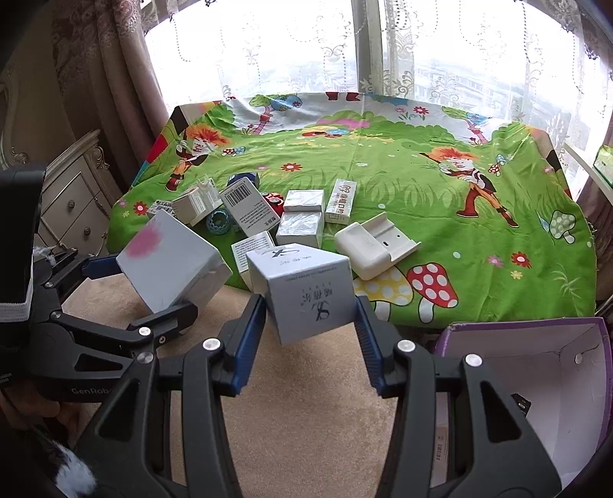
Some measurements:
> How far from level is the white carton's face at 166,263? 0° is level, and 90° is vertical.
9 degrees.
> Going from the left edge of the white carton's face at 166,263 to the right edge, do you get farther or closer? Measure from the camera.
Closer.
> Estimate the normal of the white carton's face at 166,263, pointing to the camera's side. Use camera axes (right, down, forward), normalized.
[-0.08, -0.54, -0.84]
